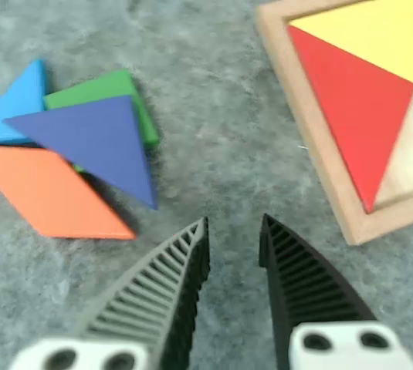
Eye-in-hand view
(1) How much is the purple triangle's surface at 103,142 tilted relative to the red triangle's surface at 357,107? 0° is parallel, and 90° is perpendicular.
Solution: 1°.
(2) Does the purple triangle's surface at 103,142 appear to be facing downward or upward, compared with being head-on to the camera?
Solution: Upward.
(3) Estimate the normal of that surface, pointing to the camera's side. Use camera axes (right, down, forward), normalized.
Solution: x=0.04, y=-0.22, z=-0.98
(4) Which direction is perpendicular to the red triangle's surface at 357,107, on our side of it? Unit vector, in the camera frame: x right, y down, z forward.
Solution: x=0.04, y=-0.23, z=-0.97
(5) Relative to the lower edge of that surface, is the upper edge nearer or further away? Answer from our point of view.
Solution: Further away.
